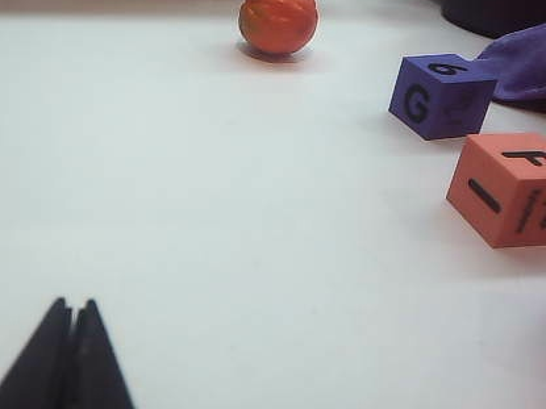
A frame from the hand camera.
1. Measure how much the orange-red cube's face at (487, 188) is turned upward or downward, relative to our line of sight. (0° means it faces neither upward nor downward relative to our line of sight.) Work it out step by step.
Normal (right, down, forward): [-0.93, 0.05, -0.36]
Result: Downward by 6 deg
